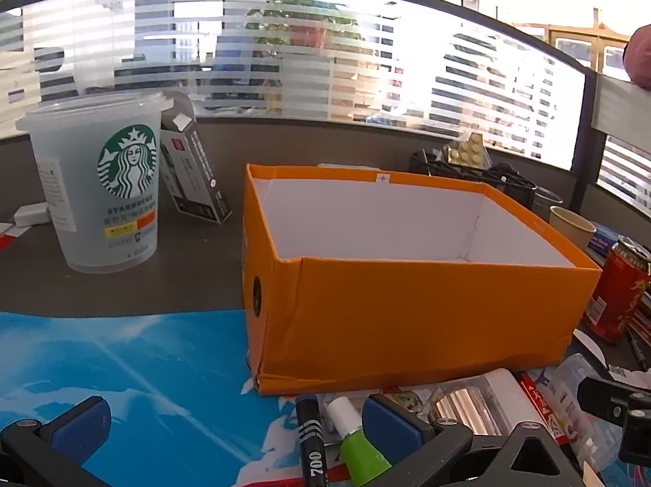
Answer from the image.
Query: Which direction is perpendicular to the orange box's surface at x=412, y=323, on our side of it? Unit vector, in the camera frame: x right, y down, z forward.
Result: x=0.21, y=0.45, z=-0.87
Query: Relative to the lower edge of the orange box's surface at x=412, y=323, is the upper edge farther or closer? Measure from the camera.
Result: closer
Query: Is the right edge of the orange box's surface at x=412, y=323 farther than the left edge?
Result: yes
